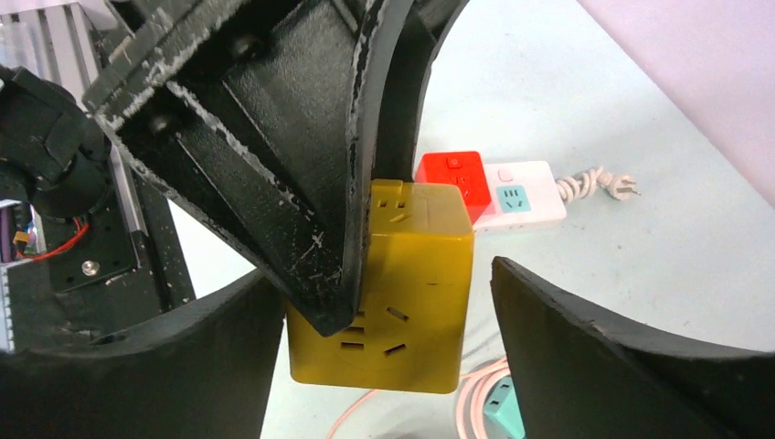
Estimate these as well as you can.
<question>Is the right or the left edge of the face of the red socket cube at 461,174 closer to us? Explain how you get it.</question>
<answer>Normal (right, down, forward): (0.12, -0.39, -0.91)
Result: The left edge</answer>
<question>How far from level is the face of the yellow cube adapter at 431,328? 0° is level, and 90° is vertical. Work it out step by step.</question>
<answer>Normal (right, down, forward): (-0.04, 0.31, -0.95)
Up: (0.11, -0.44, -0.89)
Result: 45°</answer>
